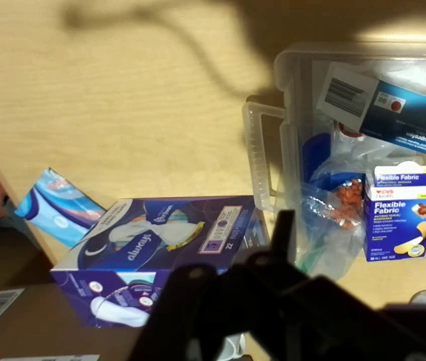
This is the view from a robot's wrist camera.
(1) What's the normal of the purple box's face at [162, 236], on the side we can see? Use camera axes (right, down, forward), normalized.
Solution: [-0.24, -0.85, -0.47]
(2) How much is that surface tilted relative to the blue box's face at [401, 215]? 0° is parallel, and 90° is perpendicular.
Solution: 87 deg.
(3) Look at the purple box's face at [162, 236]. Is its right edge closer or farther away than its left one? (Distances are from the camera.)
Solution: Closer.
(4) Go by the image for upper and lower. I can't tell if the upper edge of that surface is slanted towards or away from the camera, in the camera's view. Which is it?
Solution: Away.
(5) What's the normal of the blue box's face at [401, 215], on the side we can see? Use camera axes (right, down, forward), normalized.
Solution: [-0.13, 0.55, -0.83]
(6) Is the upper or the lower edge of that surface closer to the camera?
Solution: Upper.
